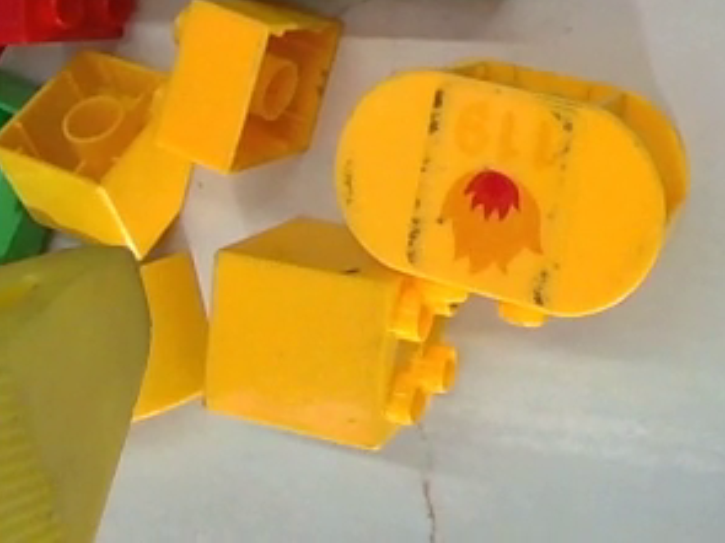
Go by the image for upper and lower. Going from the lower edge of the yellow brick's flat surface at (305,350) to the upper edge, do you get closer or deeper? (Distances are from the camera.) Closer
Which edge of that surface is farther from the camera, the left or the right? Left
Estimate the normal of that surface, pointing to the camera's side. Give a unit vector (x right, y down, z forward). (-0.42, 0.25, -0.87)
